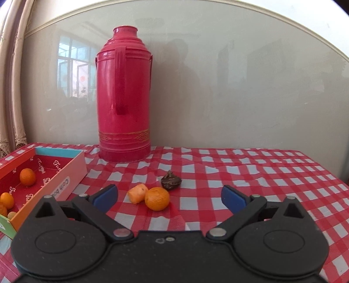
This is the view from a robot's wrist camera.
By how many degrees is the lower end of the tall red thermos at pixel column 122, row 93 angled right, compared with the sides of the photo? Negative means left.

0

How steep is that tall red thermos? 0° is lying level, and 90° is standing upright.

88 degrees.

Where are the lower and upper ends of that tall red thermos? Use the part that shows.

column 125, row 162 and column 126, row 25

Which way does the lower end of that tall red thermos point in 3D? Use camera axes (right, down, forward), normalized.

(-0.06, 0.94, 0.34)

